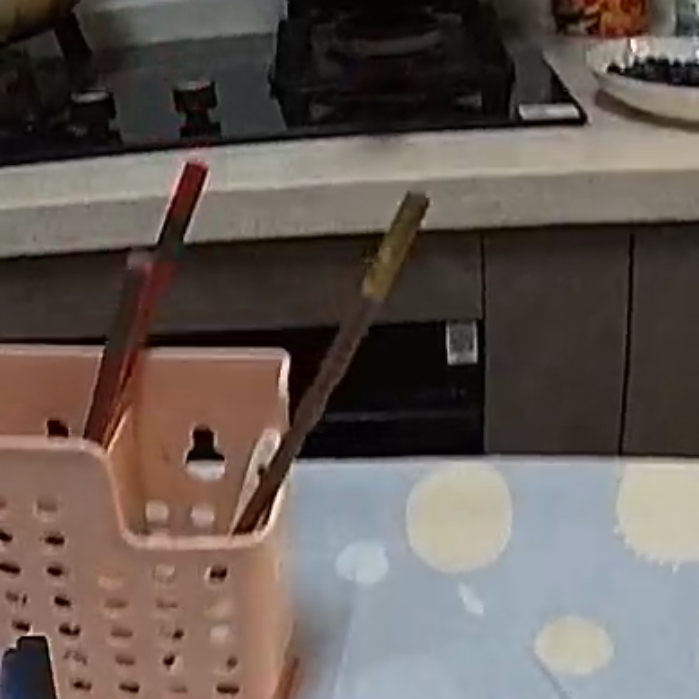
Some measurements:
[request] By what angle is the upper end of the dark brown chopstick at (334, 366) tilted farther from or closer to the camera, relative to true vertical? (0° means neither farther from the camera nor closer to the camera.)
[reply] farther from the camera by 10°
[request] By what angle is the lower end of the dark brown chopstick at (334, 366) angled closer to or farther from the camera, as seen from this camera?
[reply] farther from the camera by 16°
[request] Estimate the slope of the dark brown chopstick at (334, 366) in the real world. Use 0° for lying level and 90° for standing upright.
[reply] 58°
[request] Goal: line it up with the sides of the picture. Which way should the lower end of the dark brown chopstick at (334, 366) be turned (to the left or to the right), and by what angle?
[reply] turn it to the right by 28°
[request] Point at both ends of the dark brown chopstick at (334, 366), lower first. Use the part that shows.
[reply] (239, 537) and (423, 192)
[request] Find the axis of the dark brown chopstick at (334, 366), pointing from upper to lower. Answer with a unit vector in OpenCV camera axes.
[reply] x=-0.46, y=0.85, z=0.24
